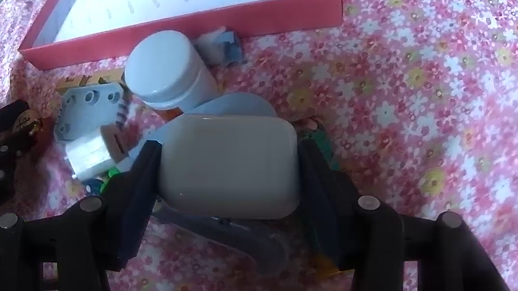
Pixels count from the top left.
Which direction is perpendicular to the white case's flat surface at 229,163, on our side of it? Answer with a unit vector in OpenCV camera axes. [0.01, -0.38, -0.93]
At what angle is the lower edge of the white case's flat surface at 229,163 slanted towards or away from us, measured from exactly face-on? 19 degrees towards
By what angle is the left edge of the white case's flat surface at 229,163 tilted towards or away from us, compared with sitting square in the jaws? 4 degrees away
